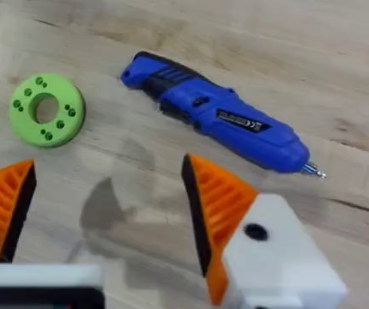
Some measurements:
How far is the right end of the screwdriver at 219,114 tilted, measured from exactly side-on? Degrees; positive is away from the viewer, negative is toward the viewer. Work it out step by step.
Ends: right 325,176; left 129,61
Axis, left to right (right, down, forward): (0.83, 0.55, -0.03)
Result: -1
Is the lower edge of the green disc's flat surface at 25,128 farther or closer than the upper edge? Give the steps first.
Normal (right, down, forward): (0.11, -0.12, -0.99)
Result: closer
